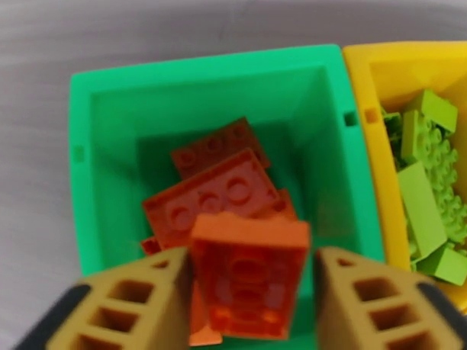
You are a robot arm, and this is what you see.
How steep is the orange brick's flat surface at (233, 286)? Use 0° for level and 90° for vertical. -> 39 deg
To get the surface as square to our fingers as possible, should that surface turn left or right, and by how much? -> turn it 4 deg right
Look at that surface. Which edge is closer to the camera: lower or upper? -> the upper edge
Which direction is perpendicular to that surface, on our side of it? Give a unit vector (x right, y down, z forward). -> x=-0.10, y=0.53, z=-0.84
